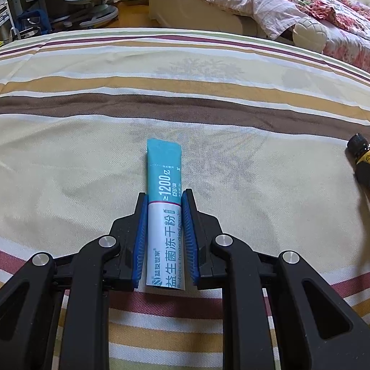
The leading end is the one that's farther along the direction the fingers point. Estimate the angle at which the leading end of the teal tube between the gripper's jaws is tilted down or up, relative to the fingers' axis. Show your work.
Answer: Ends: upper (163, 138); lower (165, 289)
Axis, lower to upper (right, down, forward): x=-0.06, y=-0.84, z=0.53
Fingers: x=-0.10, y=-0.43, z=0.90
Result: 32° up.
